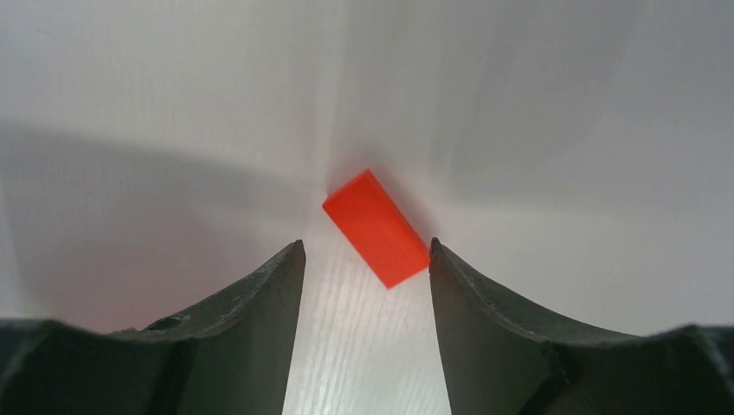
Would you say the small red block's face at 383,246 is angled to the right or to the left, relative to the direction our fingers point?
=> Left
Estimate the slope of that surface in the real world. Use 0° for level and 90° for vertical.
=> 3 degrees
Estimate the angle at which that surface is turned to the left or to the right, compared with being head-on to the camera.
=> 8 degrees left
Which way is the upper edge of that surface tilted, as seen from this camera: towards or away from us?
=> Towards
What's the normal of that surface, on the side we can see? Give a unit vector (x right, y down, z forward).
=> [-0.17, 0.31, -0.93]
